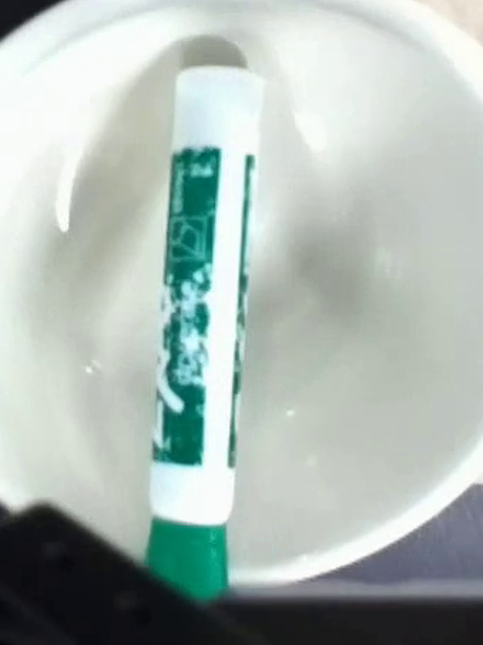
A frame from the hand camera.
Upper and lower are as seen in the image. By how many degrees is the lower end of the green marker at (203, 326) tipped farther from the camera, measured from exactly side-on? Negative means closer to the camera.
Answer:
7
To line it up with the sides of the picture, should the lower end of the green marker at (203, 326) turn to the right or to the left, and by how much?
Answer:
Turn it 3 degrees right
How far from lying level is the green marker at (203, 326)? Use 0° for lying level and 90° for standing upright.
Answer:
22 degrees
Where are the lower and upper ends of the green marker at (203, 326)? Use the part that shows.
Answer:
(187, 597) and (218, 66)
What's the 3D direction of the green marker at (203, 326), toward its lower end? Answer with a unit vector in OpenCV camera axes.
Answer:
[-0.07, 0.99, 0.10]
